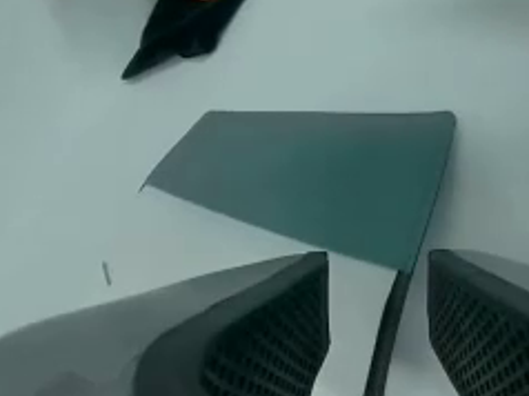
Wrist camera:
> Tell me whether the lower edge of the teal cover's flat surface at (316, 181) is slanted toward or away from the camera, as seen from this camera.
toward
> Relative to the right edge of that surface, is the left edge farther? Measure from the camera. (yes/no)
yes
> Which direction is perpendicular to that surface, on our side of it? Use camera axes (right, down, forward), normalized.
x=-0.64, y=-0.37, z=-0.67
